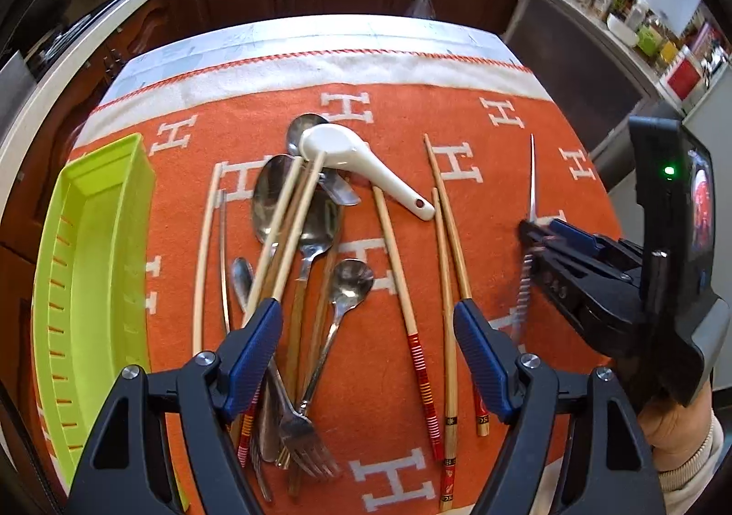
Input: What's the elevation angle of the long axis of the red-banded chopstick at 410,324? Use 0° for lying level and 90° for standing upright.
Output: 1 degree
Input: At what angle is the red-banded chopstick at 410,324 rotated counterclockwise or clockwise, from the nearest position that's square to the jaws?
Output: 15 degrees CCW
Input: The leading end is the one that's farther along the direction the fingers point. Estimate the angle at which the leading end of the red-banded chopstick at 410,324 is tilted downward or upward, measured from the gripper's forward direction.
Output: 52 degrees up
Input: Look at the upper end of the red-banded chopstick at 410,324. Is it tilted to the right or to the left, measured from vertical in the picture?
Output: left
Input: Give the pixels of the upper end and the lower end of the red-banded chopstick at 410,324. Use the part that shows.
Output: 375,186 and 439,460
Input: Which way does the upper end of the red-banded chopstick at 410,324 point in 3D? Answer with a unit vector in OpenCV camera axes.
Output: (-0.20, -0.94, 0.29)
